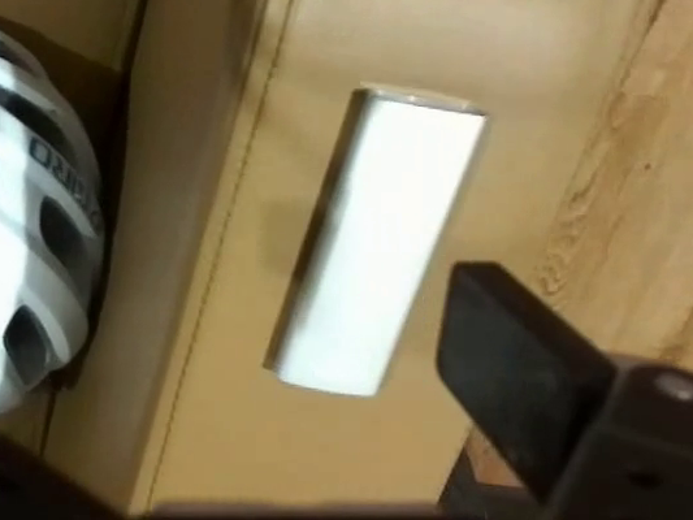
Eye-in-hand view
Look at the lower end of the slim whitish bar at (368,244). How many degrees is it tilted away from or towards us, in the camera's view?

23 degrees away

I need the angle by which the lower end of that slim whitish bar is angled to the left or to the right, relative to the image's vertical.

20 degrees left

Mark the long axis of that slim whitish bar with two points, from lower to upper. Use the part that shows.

(315,396) and (424,88)

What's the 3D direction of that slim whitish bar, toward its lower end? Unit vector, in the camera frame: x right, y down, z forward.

(-0.29, 0.87, 0.39)

